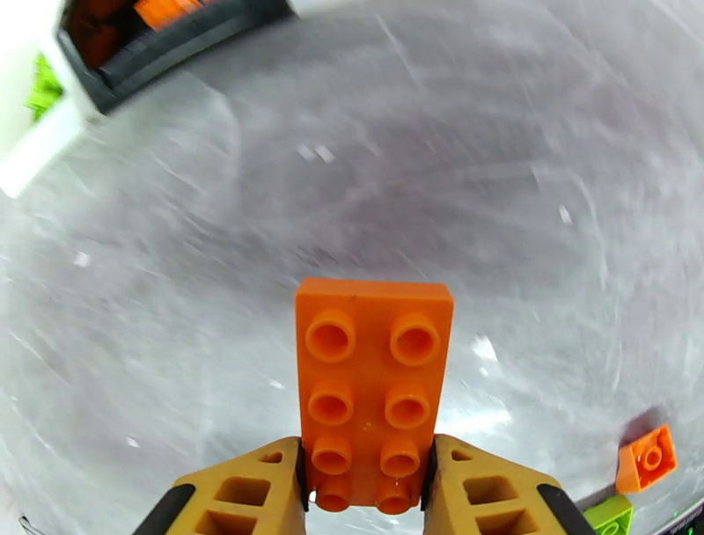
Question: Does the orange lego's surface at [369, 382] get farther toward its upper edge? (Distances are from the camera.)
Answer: No.

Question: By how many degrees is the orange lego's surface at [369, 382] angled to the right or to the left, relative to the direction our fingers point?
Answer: Left by 1°.

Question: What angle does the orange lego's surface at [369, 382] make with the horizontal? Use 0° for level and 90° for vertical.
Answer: 9°.

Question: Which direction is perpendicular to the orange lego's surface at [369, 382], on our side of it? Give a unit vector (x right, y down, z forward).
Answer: [-0.05, 0.18, -0.98]

